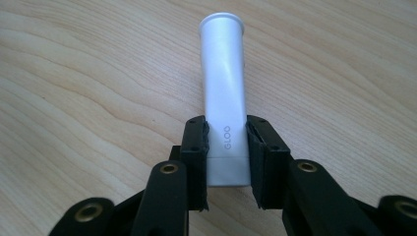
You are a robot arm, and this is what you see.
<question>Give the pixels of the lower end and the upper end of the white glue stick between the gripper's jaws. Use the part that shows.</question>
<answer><230, 185> and <219, 13></answer>
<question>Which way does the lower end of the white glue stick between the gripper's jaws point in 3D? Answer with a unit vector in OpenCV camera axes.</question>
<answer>[0.04, 0.97, -0.23]</answer>
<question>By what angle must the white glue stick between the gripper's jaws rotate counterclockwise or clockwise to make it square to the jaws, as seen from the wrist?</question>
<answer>Turn it CW by 3 deg.</answer>
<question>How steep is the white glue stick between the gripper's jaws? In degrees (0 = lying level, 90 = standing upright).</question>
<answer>10 deg.</answer>
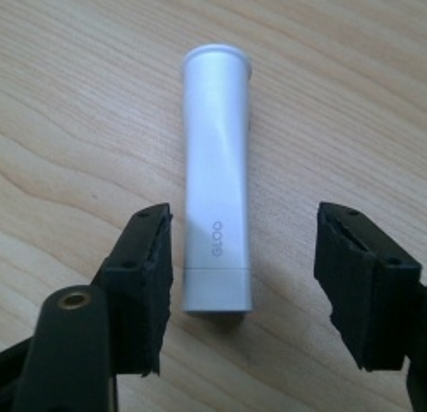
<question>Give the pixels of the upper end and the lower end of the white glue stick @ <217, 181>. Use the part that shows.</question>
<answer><215, 43> and <219, 313></answer>
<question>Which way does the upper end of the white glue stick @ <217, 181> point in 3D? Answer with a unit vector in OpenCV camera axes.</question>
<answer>[-0.01, -0.94, 0.33]</answer>
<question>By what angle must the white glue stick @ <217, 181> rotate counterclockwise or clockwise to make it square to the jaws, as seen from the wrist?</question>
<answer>Turn it CW by 1 deg.</answer>
